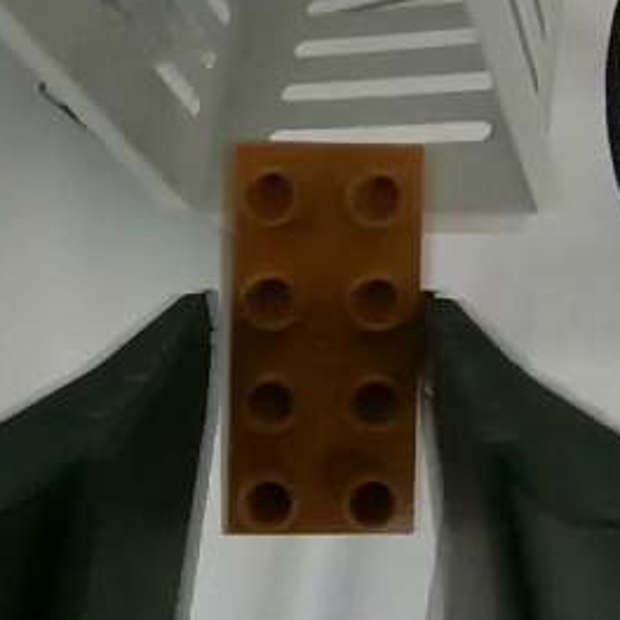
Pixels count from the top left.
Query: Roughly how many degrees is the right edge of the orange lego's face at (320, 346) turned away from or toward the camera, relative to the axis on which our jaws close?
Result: away from the camera by 1 degree
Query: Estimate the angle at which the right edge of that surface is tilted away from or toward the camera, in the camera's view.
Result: toward the camera by 2 degrees
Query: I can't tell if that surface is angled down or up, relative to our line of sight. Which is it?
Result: down
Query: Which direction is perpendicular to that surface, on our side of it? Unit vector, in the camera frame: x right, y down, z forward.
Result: [-0.04, 0.11, -0.99]
